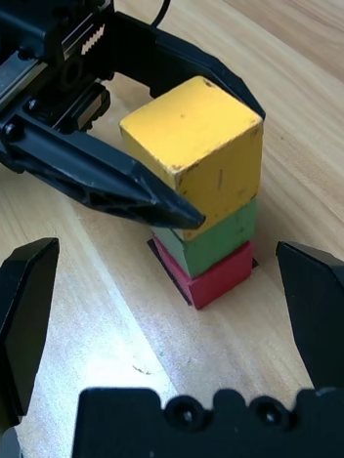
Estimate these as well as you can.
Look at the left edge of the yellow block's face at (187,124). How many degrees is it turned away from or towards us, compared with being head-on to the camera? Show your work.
Normal (right, down, forward): x=-0.10, y=-0.54, z=-0.84
Result: away by 7°
